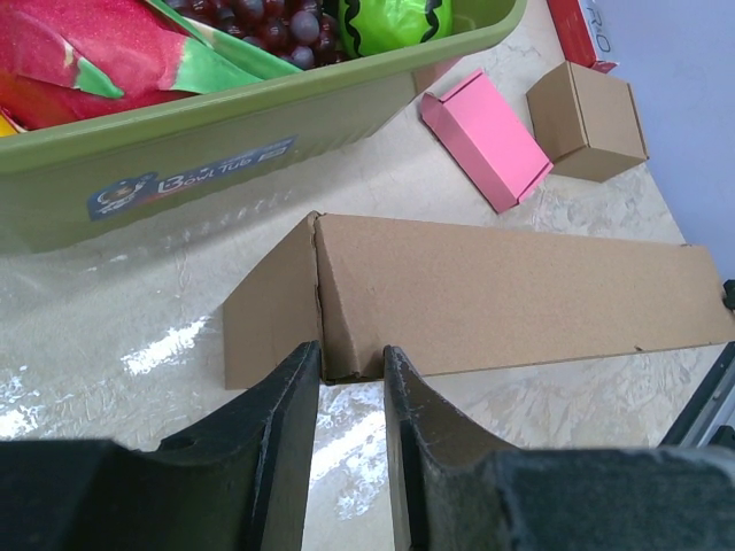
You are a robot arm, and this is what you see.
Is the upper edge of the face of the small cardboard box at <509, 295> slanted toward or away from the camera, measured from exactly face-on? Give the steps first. Normal (right, down, forward): [0.43, -0.35, -0.83]
Result: away
